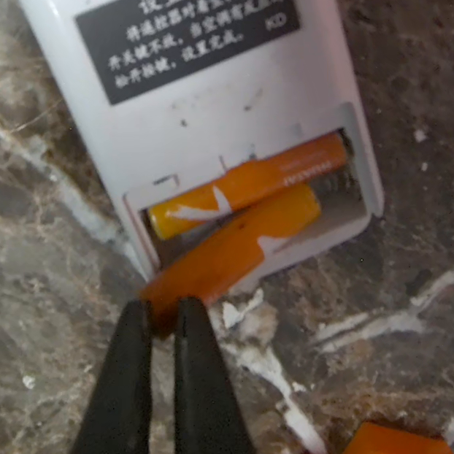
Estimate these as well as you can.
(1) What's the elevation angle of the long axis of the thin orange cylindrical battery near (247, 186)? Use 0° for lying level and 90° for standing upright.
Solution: 1 degree.
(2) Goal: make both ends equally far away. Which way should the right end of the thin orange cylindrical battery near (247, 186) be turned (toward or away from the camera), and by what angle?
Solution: Turn it 4 degrees toward the camera.
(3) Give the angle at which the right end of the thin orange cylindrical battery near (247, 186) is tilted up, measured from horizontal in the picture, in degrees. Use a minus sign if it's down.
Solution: 23
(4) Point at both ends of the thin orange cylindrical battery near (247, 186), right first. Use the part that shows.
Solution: (344, 144) and (151, 227)
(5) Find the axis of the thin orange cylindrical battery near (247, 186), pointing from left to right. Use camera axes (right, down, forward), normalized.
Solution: x=0.93, y=-0.37, z=0.00
